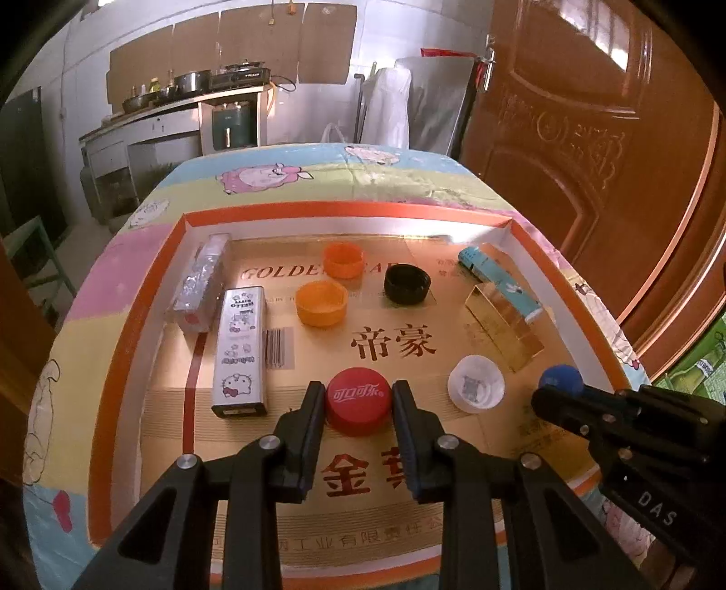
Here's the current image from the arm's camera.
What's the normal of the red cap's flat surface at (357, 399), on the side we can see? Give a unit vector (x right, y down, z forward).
x=0.03, y=-0.73, z=-0.69
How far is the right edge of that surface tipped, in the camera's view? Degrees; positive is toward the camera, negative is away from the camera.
-1
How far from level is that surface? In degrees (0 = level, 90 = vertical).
4 deg
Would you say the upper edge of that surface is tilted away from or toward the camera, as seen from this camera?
Away from the camera
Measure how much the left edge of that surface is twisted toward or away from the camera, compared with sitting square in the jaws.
1 deg toward the camera
